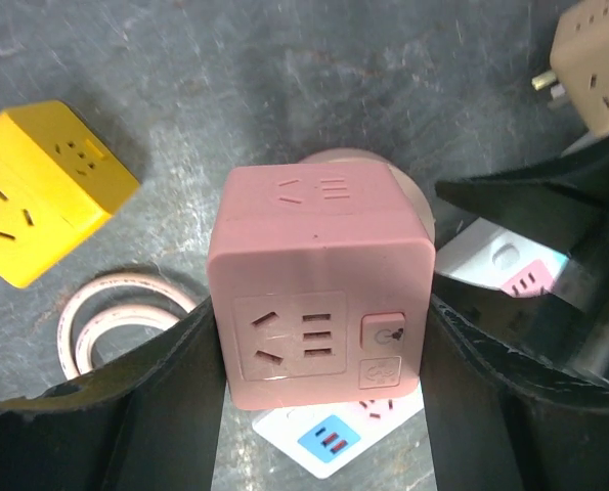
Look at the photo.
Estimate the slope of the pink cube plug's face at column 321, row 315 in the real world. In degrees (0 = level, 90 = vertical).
6 degrees
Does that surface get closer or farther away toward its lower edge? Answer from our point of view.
Farther away
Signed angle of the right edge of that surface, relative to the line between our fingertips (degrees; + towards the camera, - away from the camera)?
-5
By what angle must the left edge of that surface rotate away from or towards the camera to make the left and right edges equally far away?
Turn it 5 degrees away from the camera
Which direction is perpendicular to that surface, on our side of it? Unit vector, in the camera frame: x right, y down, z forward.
x=0.04, y=0.46, z=-0.89
